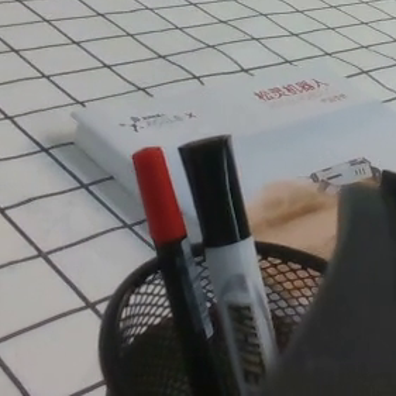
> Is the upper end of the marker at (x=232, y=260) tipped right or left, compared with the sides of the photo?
Left.
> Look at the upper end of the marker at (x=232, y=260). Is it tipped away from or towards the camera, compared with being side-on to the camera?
Towards the camera.
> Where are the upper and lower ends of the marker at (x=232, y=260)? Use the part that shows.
(x=205, y=139) and (x=262, y=390)
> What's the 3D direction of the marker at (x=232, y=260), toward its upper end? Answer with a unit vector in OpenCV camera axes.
[-0.23, -0.97, -0.07]
